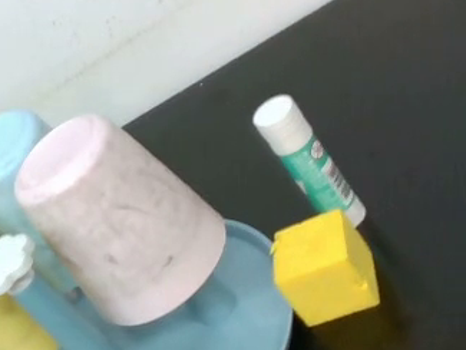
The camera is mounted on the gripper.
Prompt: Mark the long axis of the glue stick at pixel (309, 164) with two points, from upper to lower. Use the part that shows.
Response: (261, 104) and (358, 225)

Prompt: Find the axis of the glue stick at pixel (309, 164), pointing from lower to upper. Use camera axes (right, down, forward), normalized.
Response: x=-0.55, y=-0.66, z=-0.51

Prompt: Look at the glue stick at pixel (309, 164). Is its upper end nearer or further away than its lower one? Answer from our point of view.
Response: nearer

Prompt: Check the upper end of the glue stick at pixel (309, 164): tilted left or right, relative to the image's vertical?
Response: left

